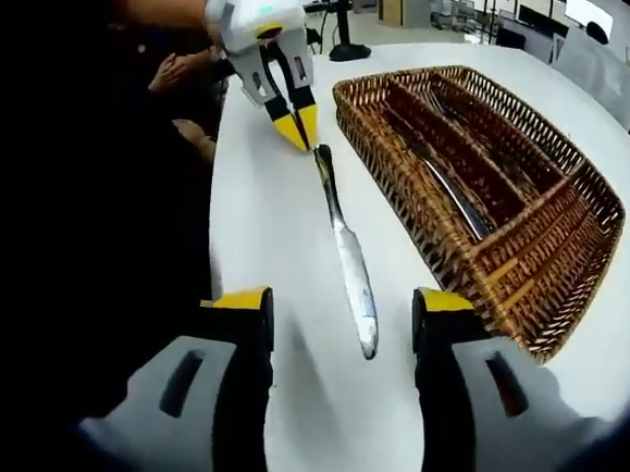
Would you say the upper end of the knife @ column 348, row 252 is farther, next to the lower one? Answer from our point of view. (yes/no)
yes

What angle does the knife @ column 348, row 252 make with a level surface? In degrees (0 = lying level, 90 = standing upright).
1 degree

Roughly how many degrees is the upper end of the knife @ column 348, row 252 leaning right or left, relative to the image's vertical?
left by 15 degrees

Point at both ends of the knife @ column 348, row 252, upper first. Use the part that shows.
column 319, row 145 and column 377, row 357

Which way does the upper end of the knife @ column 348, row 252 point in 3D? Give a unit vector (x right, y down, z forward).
[-0.16, -0.85, 0.50]

